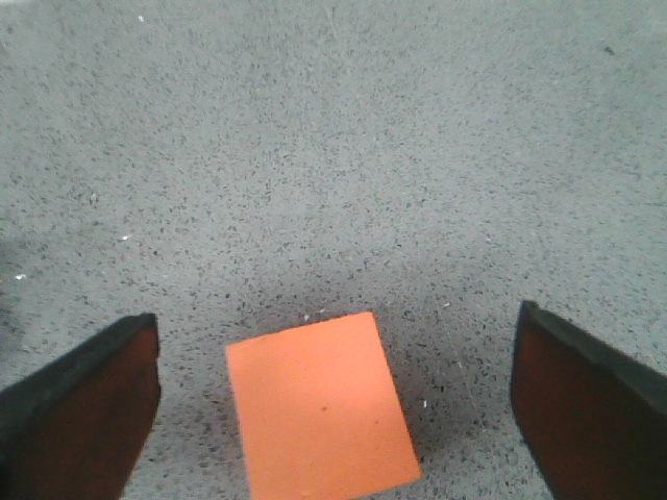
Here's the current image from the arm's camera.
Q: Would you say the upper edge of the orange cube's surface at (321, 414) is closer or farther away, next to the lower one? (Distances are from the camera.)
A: farther away
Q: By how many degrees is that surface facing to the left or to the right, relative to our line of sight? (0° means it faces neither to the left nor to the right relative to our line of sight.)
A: right by 5 degrees
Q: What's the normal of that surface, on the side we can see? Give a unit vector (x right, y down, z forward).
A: x=0.11, y=-0.46, z=-0.88
